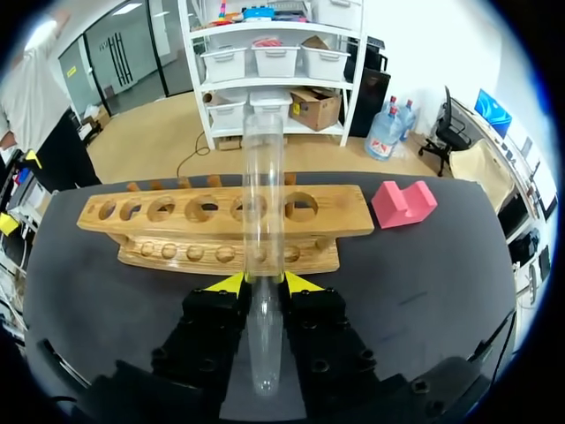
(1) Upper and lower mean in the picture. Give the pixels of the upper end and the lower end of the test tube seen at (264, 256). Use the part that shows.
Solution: (265, 113) and (266, 395)
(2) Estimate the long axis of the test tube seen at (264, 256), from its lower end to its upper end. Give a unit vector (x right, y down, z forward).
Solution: x=-0.01, y=-0.99, z=0.11
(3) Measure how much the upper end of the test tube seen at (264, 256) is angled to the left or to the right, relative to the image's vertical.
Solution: 0 degrees
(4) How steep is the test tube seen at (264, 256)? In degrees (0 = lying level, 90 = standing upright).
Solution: 27 degrees
